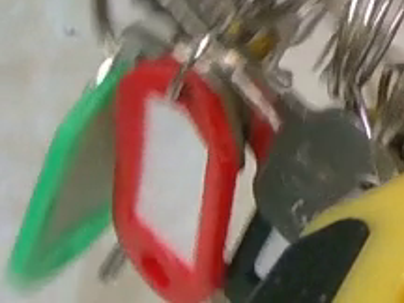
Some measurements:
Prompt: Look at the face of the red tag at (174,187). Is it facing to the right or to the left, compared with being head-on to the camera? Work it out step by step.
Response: Normal (right, down, forward): x=-0.67, y=0.48, z=-0.57
Result: Left

